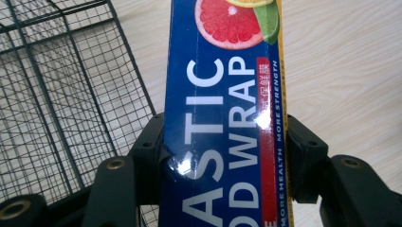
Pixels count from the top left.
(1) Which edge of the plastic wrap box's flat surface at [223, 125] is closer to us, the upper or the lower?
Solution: Lower
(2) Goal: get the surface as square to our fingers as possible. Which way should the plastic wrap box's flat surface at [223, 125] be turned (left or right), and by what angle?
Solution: Turn it right by 4°
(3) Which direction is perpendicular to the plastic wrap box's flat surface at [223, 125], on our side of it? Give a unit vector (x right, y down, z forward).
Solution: [-0.07, -0.20, -0.98]
